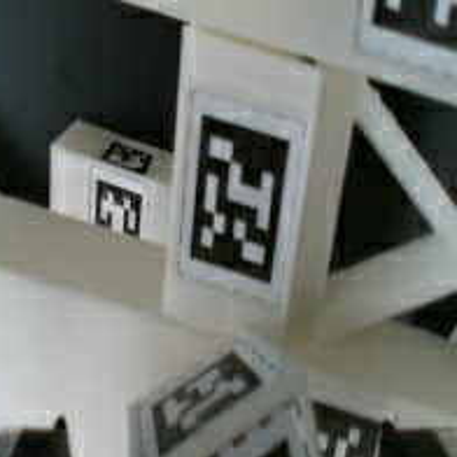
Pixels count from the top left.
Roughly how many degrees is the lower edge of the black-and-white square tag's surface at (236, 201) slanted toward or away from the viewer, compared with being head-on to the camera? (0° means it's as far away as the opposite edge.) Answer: 15° away
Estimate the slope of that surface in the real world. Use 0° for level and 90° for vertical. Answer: 1°
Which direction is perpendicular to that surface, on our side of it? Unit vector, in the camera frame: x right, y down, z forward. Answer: [-0.01, 0.30, -0.95]
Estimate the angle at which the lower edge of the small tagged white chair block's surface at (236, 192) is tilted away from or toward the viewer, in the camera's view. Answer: 15° away
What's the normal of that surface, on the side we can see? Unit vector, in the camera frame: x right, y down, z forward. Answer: [-0.01, 0.31, -0.95]
